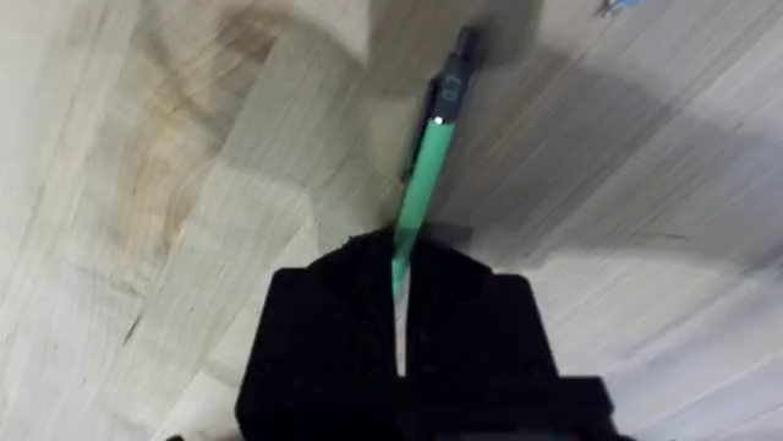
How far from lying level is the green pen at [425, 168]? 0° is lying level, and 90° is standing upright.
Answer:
2°
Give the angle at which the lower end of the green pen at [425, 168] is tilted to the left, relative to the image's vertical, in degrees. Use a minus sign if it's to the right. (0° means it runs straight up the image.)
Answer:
16
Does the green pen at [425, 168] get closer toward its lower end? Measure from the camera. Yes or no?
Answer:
no
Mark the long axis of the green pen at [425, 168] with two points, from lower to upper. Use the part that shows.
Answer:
[388, 299] and [464, 26]
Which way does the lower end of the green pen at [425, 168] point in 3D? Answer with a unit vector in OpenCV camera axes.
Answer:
x=-0.21, y=0.82, z=0.53
